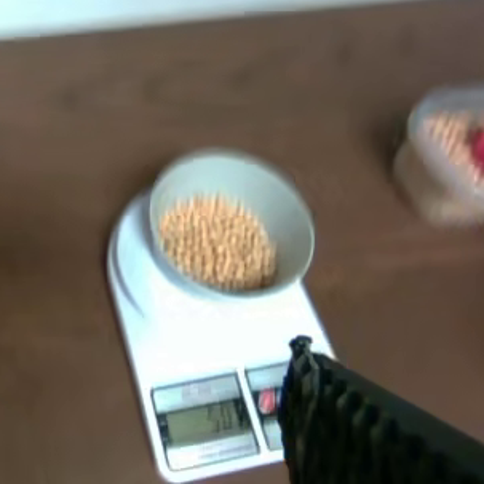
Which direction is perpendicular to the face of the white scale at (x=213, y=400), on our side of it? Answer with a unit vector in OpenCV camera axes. (0.38, -0.35, -0.85)
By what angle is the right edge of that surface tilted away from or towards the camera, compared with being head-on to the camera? away by 20 degrees
